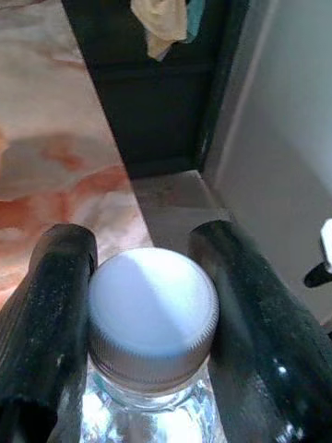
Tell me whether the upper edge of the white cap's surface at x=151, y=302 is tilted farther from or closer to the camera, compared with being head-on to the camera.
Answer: Farther from the camera
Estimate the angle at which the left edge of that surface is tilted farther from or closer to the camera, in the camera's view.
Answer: Farther from the camera by 2 degrees
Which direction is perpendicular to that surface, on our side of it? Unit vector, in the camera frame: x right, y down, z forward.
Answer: x=-0.01, y=-0.68, z=-0.73
